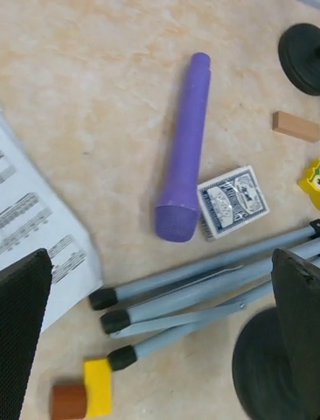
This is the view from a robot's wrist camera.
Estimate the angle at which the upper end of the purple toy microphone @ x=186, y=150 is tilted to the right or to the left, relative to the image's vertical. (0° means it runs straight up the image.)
right by 8°
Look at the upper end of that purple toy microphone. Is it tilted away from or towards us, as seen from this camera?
away
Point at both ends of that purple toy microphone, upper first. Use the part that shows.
x=199, y=52 and x=174, y=241
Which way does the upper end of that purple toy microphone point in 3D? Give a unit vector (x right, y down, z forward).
x=0.14, y=-0.92, z=0.36
